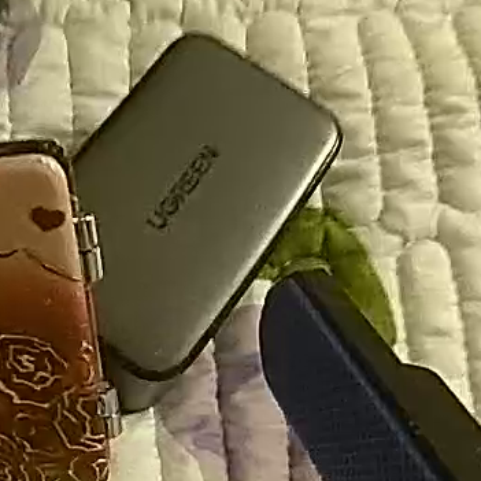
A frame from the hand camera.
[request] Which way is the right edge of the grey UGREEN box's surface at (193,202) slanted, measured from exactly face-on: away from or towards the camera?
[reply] Away from the camera
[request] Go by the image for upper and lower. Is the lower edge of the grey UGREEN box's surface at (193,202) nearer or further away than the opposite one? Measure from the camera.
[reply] Nearer
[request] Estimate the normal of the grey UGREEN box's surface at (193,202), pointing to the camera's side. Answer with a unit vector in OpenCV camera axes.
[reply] x=0.27, y=-0.34, z=-0.90
